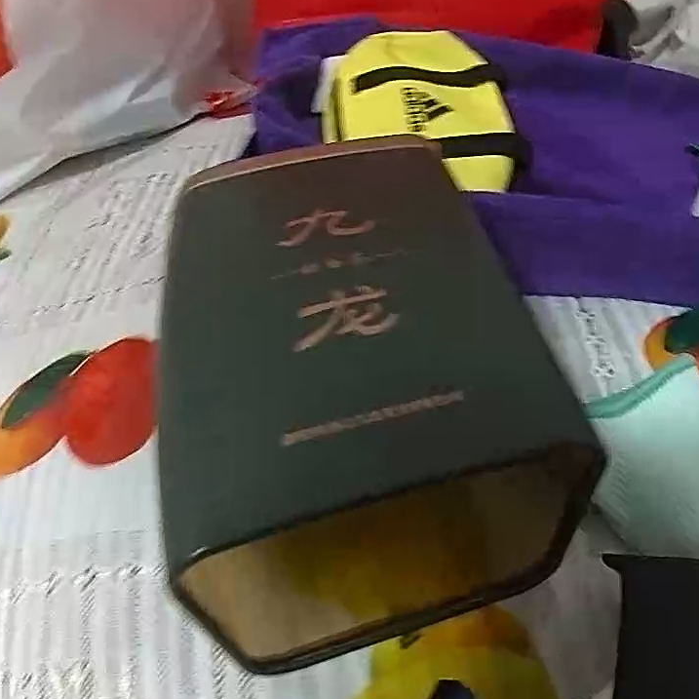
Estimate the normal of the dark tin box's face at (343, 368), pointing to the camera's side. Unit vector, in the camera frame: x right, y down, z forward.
(-0.09, -0.70, -0.71)
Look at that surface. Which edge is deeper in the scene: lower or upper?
The upper edge.
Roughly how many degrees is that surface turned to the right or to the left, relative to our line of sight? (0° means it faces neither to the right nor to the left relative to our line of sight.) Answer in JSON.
{"direction": "left", "degrees": 8}
